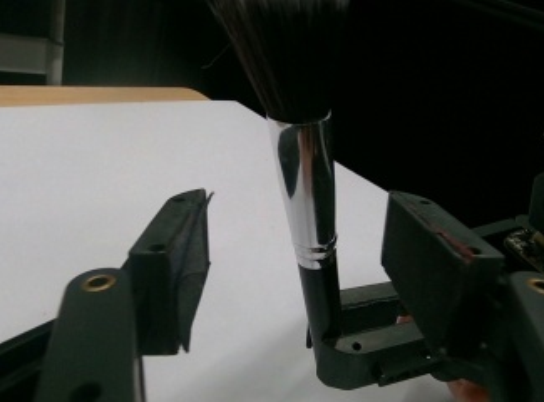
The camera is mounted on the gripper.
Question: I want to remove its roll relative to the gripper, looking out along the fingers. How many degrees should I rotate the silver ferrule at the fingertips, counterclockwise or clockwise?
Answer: turn it 10 deg clockwise

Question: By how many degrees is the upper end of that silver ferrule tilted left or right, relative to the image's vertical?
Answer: 7 deg left

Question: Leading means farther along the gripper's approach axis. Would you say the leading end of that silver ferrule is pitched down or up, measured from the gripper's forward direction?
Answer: down

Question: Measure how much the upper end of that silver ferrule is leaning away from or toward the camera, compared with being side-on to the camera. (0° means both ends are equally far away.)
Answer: 36 deg toward

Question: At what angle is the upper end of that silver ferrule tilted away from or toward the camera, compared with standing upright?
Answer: 15 deg toward

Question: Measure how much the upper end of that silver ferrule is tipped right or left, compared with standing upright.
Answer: 27 deg left

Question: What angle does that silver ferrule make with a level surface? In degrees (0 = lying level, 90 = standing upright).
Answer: 60 deg

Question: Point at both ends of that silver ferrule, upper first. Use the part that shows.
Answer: <300, 113> and <318, 268>

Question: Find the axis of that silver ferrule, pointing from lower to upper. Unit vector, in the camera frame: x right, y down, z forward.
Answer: [-0.15, -0.80, -0.58]

